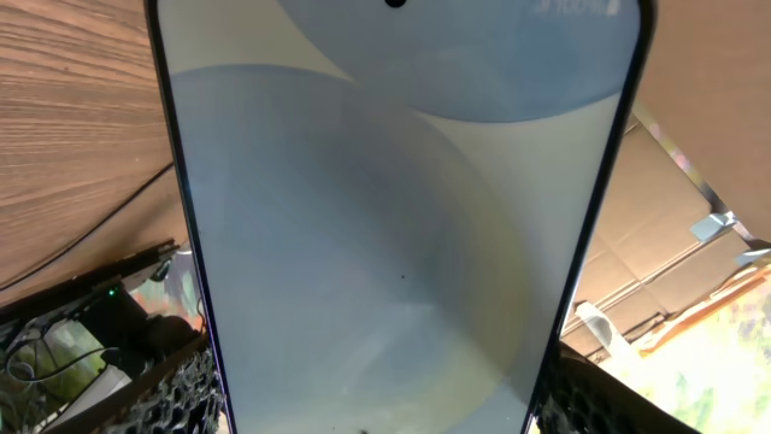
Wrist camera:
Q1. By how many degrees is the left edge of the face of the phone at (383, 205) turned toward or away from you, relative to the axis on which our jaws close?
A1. Away by 2°

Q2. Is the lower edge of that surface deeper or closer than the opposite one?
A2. Deeper

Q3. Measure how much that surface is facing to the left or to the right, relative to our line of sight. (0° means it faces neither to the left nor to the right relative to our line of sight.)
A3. Left by 2°

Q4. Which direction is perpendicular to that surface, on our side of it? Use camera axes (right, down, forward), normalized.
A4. (-0.04, 0.39, -0.92)

